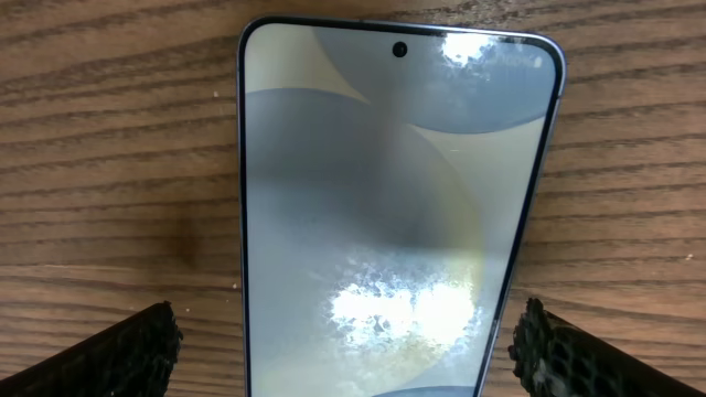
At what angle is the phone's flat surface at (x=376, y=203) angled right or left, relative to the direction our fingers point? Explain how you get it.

Normal (right, down, forward): [-0.03, 0.35, -0.94]
Fingers: [0.01, -0.44, 0.90]
Result: 2 degrees left.

